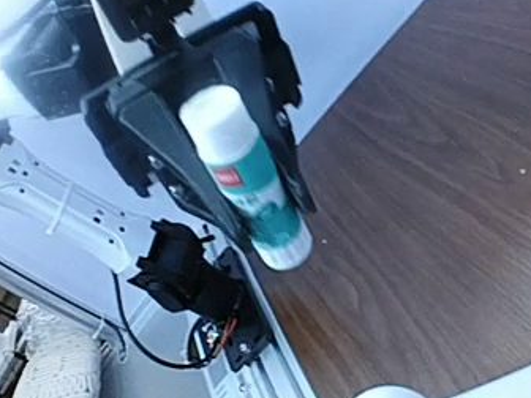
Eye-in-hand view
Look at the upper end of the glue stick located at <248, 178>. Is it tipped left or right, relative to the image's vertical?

Left.

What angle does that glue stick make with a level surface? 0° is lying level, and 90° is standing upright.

65 deg.

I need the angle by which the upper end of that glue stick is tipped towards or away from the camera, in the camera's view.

Towards by 37 deg.

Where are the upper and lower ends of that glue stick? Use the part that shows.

<203, 89> and <296, 265>

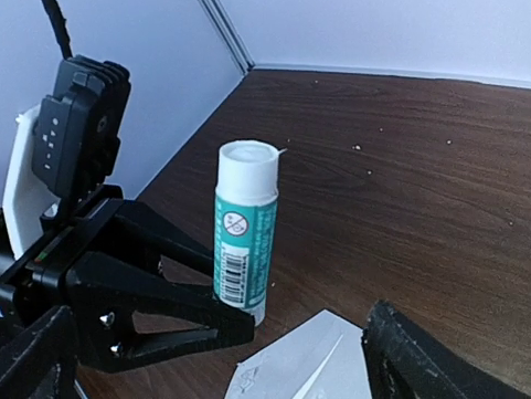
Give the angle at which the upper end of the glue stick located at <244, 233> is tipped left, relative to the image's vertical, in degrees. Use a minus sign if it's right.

-3

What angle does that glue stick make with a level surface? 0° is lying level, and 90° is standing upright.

56 deg.

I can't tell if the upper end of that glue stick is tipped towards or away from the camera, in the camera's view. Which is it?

Towards.

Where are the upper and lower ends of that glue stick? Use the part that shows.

<249, 141> and <239, 324>

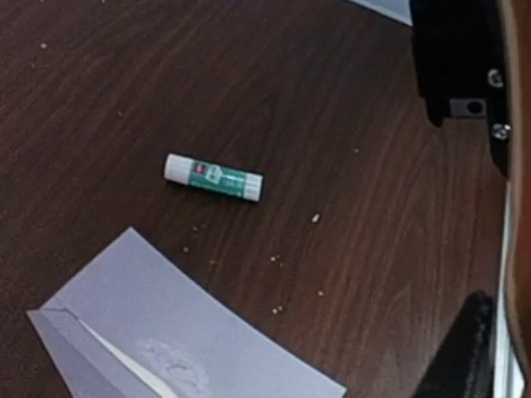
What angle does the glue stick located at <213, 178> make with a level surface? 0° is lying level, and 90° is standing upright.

1 deg.

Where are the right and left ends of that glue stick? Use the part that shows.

<261, 188> and <165, 166>

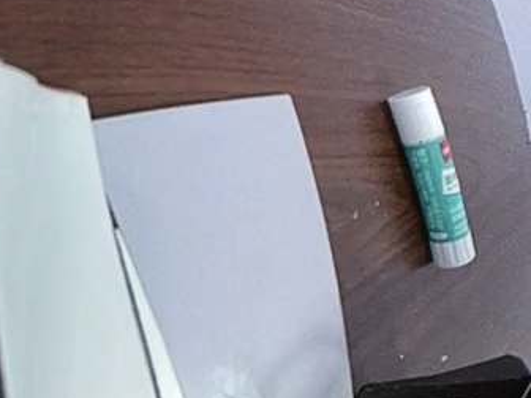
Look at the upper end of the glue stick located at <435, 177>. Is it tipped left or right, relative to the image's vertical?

Left.

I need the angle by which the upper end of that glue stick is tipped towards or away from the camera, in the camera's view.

Towards by 14 deg.

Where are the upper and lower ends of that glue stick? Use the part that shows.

<409, 89> and <455, 267>

